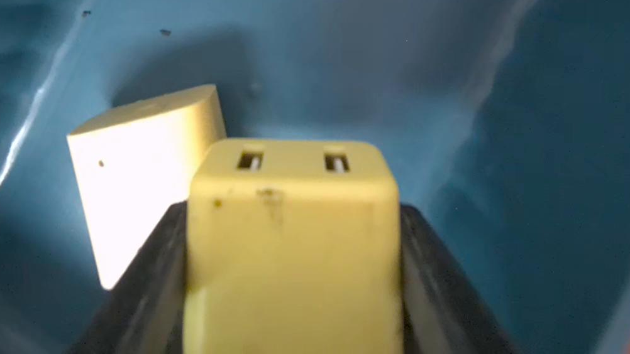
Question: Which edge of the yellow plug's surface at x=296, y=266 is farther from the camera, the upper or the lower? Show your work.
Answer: Normal (right, down, forward): [0.05, 0.34, -0.94]
Result: The lower edge

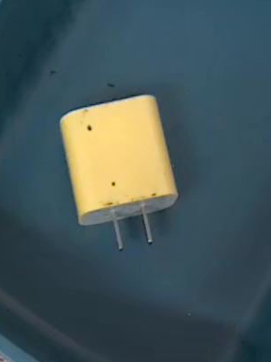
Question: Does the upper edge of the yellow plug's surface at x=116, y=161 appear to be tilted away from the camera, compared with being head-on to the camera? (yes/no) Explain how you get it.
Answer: Normal (right, down, forward): [0.10, -0.27, -0.96]
Result: Yes

